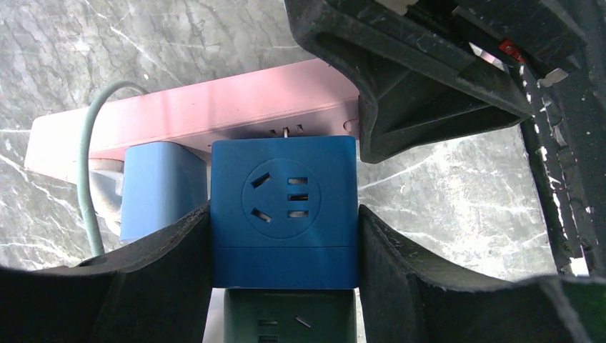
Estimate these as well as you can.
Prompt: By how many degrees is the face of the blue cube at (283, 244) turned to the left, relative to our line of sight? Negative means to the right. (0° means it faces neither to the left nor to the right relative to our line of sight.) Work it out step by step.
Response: Normal (right, down, forward): x=-0.07, y=-0.12, z=-0.99
Result: 8

